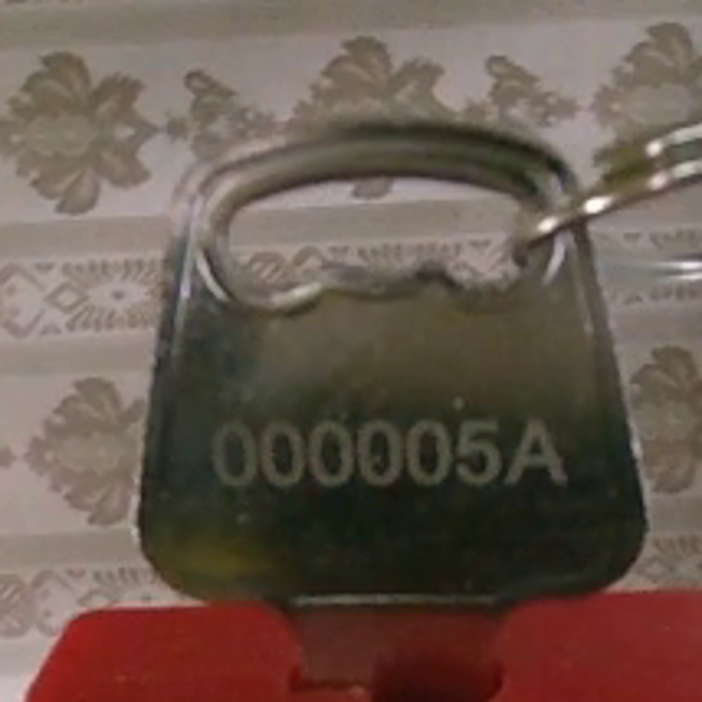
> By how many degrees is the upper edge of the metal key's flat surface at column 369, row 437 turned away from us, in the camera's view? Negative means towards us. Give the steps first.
Normal (right, down, forward): x=-0.05, y=-0.07, z=-1.00
Result: 0
